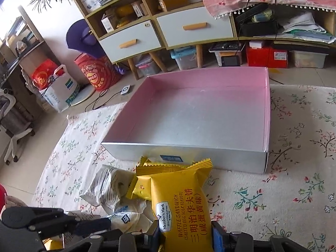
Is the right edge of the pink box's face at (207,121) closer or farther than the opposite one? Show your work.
Normal (right, down, forward): (-0.36, -0.66, -0.66)
Result: closer
